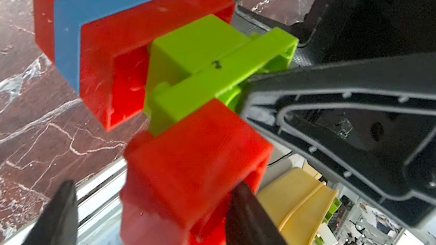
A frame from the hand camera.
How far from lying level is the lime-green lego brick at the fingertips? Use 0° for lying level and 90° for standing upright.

2°

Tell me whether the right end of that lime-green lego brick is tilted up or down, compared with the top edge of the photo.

up

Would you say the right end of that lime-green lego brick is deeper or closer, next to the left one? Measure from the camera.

deeper

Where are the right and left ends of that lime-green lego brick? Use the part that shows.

(296, 37) and (144, 119)

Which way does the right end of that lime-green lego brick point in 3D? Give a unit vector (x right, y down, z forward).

[0.68, -0.41, 0.61]

